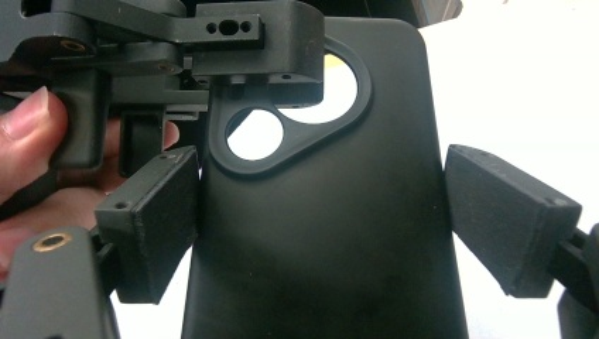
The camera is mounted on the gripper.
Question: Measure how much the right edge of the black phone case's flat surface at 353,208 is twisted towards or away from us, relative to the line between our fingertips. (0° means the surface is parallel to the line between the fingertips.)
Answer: 2° away

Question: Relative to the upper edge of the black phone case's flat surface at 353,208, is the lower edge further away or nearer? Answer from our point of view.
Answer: Nearer

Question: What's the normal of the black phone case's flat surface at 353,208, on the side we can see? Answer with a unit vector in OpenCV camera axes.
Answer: (0.05, -0.26, -0.96)

